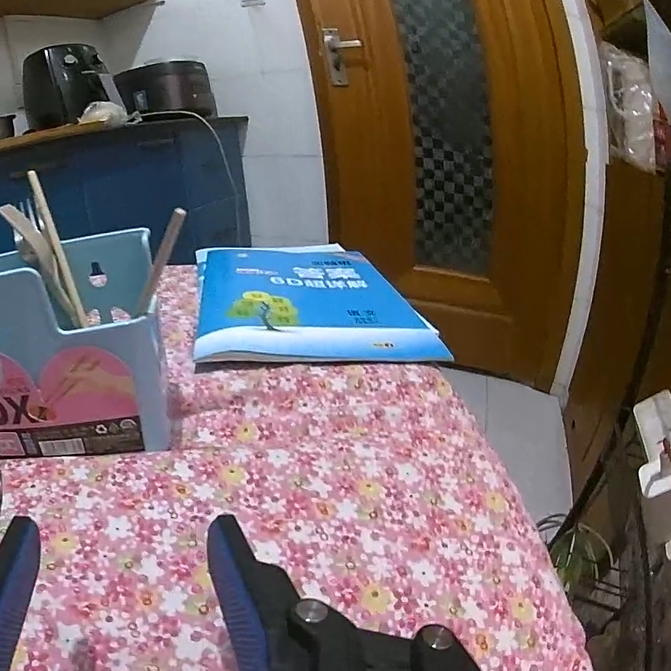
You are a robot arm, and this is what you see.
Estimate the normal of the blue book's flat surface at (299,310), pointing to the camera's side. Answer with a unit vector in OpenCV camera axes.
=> x=0.12, y=-0.91, z=-0.41
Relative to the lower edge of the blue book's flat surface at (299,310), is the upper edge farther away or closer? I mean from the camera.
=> Farther away.
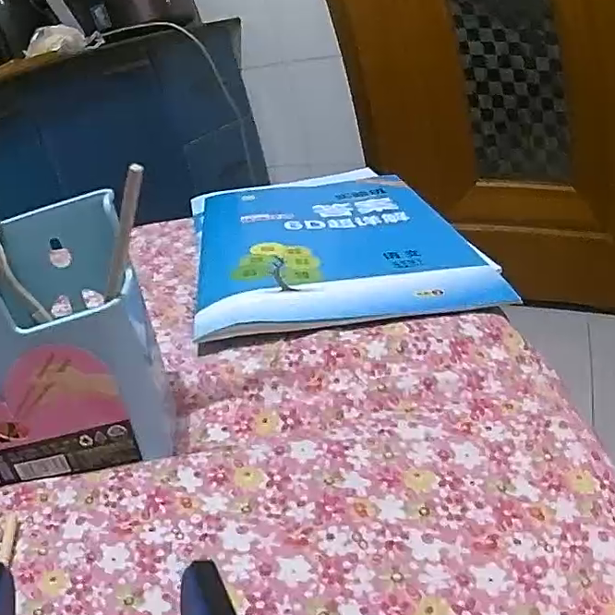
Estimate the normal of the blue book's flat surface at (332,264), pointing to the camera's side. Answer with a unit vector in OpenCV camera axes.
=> x=-0.07, y=-0.89, z=-0.45
